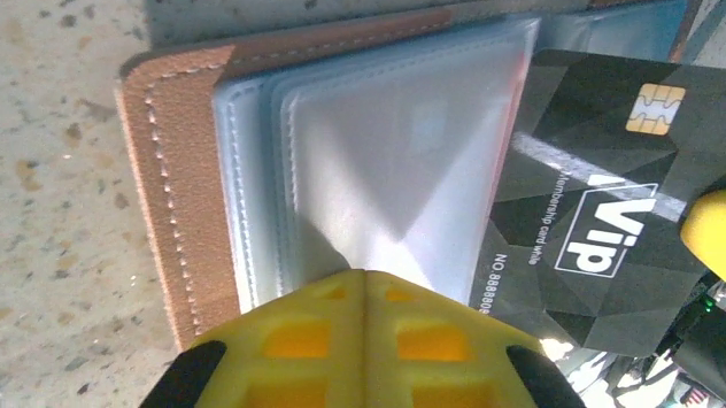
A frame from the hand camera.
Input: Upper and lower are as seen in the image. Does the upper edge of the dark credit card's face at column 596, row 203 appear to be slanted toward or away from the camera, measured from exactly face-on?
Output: Toward the camera
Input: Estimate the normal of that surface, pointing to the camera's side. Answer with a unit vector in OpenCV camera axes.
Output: (-0.16, 0.57, -0.81)
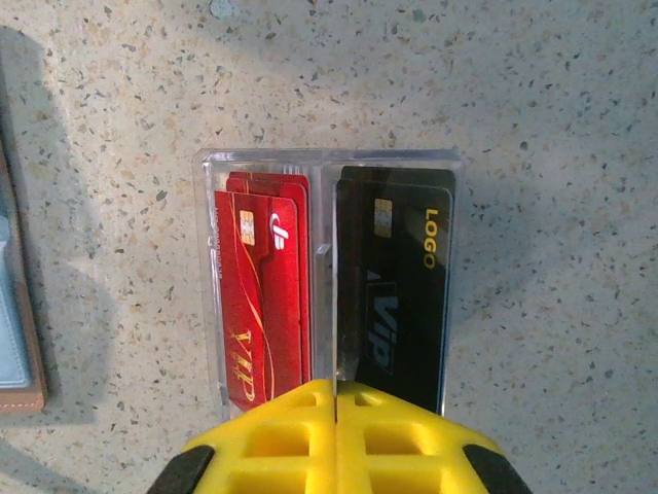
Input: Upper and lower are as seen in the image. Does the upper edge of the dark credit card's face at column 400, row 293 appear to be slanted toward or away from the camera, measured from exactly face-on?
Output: Toward the camera
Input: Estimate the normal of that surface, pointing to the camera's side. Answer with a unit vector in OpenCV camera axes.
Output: (-0.78, 0.14, -0.61)
